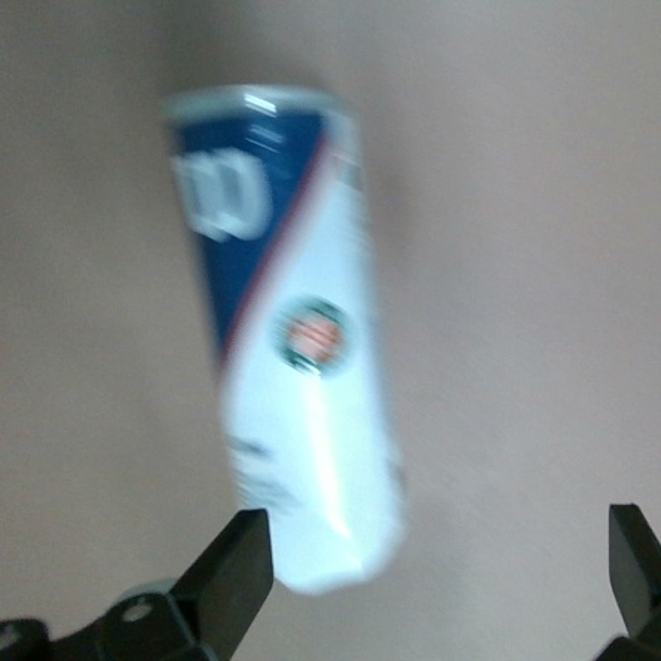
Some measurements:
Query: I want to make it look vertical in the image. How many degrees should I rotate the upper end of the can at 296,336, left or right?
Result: turn it 9° right
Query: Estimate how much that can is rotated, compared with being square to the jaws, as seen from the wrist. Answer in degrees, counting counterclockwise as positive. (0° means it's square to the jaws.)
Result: 5
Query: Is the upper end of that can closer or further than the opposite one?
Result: closer
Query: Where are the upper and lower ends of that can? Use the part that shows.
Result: 258,84 and 336,588
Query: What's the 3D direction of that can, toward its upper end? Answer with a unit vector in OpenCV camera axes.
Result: x=-0.14, y=-0.98, z=-0.17
